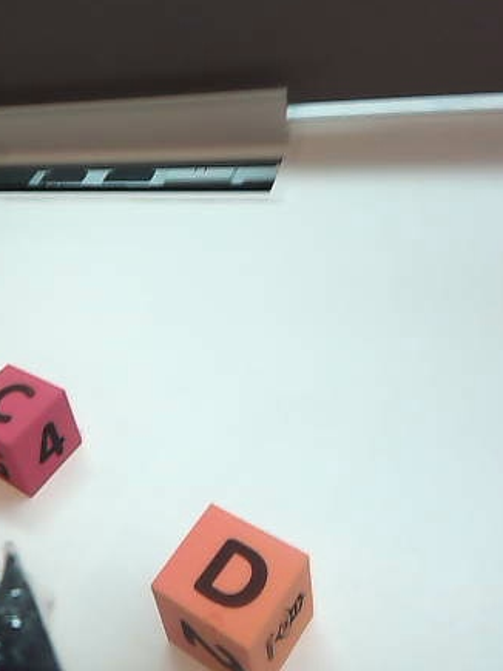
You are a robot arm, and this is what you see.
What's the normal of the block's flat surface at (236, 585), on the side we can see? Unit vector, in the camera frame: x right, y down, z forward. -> [-0.09, -0.74, -0.67]
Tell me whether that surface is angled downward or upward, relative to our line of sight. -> Upward
